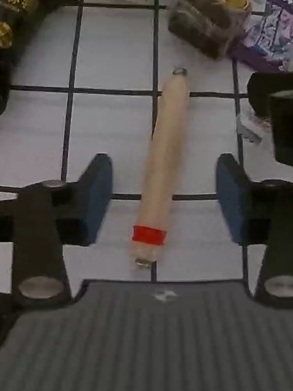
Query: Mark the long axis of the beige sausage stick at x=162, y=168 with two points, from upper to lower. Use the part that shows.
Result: x=179, y=68 and x=145, y=267
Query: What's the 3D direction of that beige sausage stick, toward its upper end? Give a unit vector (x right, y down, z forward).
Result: [0.18, -0.97, 0.17]
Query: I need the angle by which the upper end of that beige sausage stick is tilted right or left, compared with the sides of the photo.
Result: 10° right
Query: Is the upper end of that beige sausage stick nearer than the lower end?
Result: No
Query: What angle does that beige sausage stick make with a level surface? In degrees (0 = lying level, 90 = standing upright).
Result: 1°
